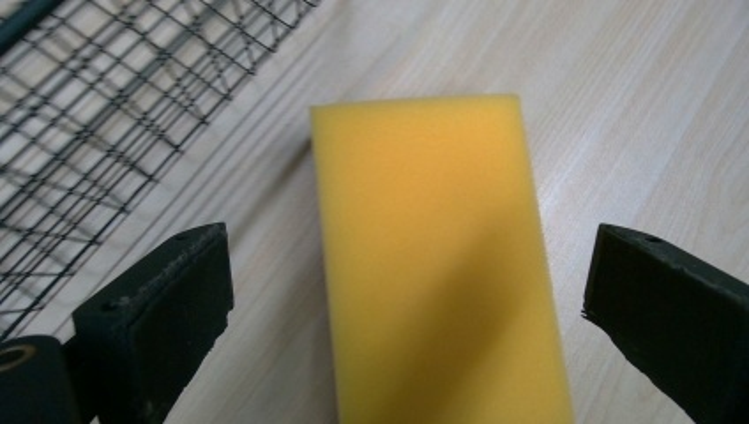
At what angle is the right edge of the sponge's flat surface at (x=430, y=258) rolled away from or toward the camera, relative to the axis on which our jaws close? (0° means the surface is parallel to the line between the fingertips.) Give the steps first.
Normal (right, down, forward): (0.11, -0.15, -0.98)
Line between the fingertips: (1.00, 0.01, 0.00)
Result: away by 6°
